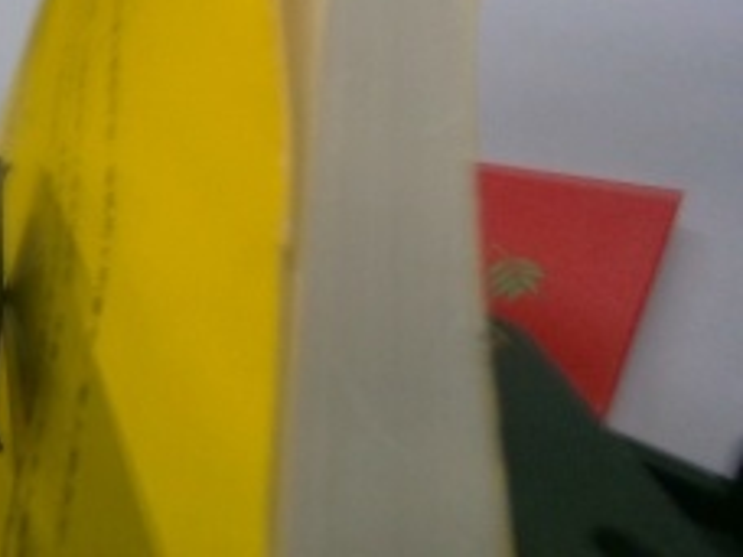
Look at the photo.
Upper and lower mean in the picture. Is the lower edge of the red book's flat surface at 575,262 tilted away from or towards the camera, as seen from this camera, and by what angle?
Towards by 28 degrees.
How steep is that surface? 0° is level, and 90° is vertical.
2 degrees.
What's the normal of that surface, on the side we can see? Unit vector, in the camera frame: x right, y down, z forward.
[-0.22, -0.45, -0.87]
